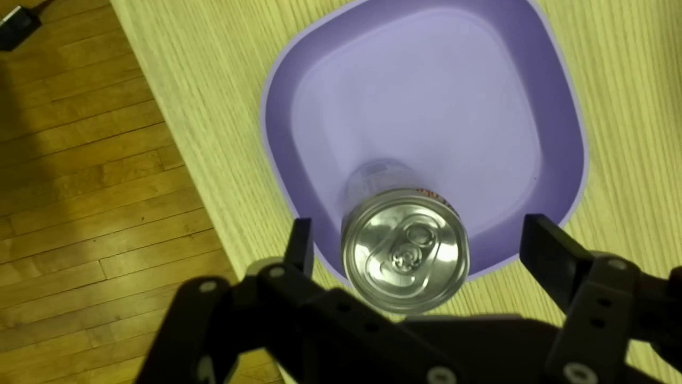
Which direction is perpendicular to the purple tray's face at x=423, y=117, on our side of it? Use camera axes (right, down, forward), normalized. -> (-0.02, 0.16, -0.99)
